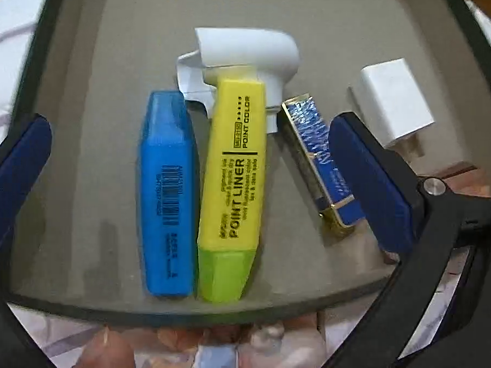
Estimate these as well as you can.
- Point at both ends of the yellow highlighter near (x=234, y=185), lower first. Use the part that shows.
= (x=217, y=303) and (x=244, y=65)
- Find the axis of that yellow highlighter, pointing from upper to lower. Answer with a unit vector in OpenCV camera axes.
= (-0.09, 0.99, 0.14)
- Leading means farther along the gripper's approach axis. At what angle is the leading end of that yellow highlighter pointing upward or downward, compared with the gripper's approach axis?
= Upward by 56°
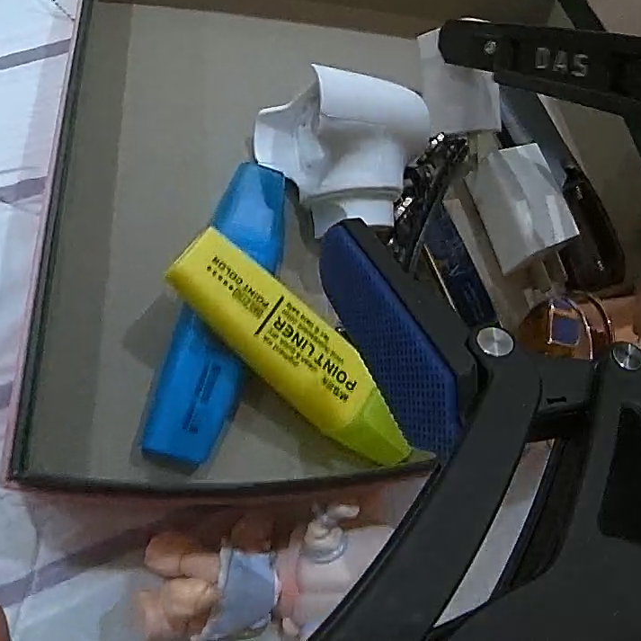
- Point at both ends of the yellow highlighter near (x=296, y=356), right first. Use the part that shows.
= (x=406, y=458) and (x=186, y=250)
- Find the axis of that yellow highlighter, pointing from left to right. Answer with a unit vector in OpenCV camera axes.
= (0.69, 0.67, 0.26)
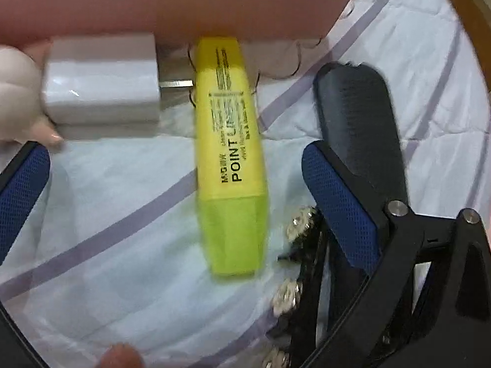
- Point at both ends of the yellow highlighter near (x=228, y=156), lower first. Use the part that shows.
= (x=233, y=275) and (x=217, y=36)
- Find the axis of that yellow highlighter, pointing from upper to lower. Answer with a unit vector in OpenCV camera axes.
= (0.09, 0.99, -0.15)
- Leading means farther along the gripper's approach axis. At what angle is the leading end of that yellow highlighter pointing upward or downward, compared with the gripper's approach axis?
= Upward by 41°
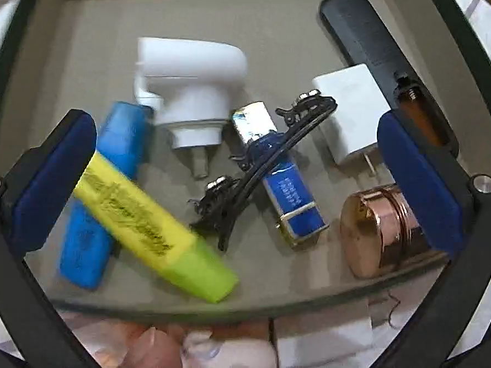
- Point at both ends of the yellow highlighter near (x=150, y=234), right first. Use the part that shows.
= (x=227, y=294) and (x=81, y=165)
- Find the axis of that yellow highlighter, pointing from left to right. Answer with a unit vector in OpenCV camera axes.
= (0.76, 0.65, 0.10)
